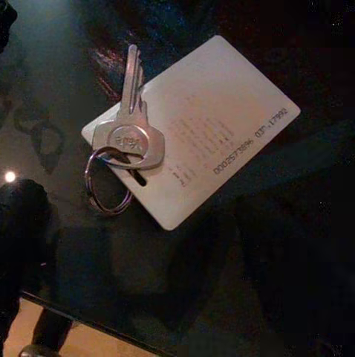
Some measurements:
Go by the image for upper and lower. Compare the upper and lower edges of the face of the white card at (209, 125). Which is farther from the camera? the upper edge
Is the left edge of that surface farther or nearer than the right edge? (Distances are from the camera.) nearer
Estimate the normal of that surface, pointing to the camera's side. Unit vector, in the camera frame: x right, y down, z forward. x=0.32, y=-0.28, z=-0.91
